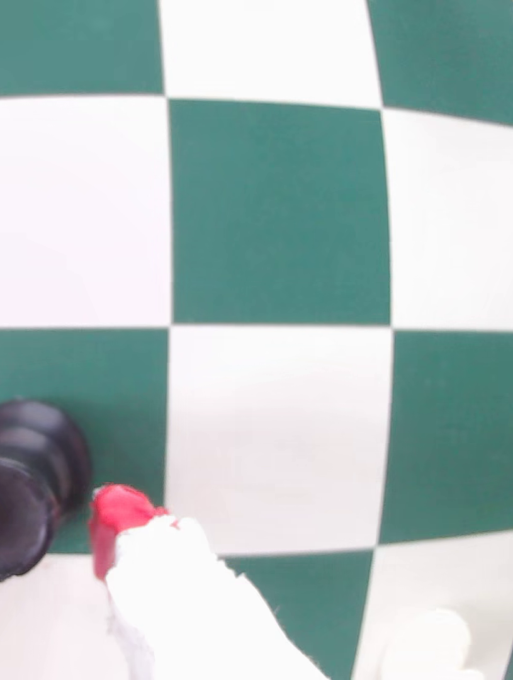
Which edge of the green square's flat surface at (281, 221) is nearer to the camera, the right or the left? The left edge
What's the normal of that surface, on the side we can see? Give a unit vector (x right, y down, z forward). (0.17, 0.04, -0.98)
